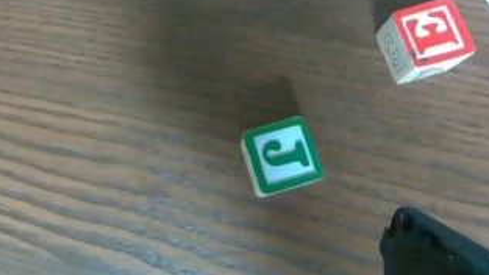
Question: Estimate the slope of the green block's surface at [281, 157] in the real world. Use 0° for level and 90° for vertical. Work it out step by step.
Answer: Normal (right, down, forward): x=0.05, y=-0.15, z=-0.99
Up: x=0.05, y=-0.15, z=-0.99
Result: 0°

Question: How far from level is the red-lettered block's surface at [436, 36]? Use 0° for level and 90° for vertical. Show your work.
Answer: Normal (right, down, forward): x=0.02, y=-0.15, z=-0.99
Up: x=0.05, y=-0.15, z=-0.99
Result: 1°

